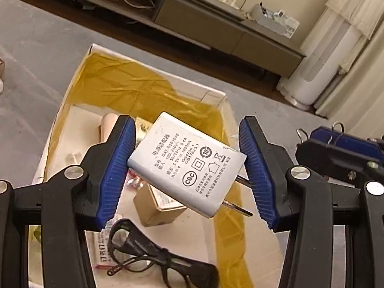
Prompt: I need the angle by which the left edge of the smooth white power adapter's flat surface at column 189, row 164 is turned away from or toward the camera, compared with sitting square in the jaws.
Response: Toward by 3°

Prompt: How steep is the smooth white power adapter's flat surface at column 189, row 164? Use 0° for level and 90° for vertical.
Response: 33°

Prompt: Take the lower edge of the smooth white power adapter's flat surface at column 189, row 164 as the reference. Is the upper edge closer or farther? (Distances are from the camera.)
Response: Farther

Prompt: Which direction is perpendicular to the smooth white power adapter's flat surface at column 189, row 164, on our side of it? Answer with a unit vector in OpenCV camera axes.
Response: [0.08, -0.32, -0.94]

